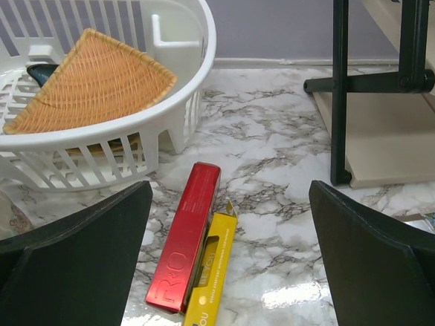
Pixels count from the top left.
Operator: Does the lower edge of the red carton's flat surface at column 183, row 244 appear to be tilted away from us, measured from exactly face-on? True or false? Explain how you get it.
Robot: Normal (right, down, forward): [0.05, -0.52, -0.85]
Result: false
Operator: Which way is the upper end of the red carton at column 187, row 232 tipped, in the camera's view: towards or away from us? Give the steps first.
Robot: Ends: upper column 207, row 163; lower column 164, row 311
Axis, lower to upper (right, down, forward): [0.22, -0.82, 0.52]
Result: away
